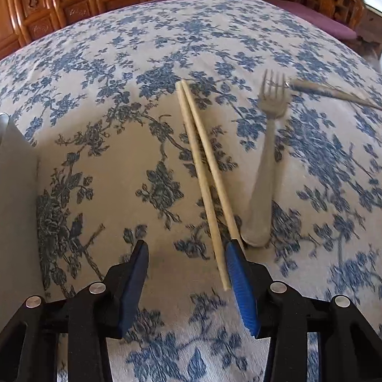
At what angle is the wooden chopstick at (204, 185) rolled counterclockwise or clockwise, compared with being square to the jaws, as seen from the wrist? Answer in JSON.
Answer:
{"direction": "CCW", "degrees": 13}
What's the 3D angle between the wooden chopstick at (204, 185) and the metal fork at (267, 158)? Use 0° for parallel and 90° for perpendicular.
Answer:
28 deg
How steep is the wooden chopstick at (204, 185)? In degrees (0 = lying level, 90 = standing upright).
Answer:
1 deg
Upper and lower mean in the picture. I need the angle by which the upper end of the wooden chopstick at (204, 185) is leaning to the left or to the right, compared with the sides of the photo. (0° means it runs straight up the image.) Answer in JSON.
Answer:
{"direction": "left", "degrees": 13}
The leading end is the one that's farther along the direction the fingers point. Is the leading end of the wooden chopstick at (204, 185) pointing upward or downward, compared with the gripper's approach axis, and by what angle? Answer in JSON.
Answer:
{"direction": "up", "degrees": 46}
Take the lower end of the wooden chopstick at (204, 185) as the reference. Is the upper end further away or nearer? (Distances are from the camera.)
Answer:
Further away
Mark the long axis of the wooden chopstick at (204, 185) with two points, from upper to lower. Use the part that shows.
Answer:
(178, 81) and (227, 290)
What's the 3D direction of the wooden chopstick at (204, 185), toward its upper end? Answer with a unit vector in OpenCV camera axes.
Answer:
[-0.17, -0.86, 0.47]
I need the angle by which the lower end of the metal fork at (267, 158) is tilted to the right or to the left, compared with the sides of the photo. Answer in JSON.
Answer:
{"direction": "left", "degrees": 8}
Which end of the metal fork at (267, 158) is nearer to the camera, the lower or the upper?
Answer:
The lower end
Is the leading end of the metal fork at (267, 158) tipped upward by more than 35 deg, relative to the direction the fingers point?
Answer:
Yes
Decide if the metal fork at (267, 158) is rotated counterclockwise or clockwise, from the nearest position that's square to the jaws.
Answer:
CW
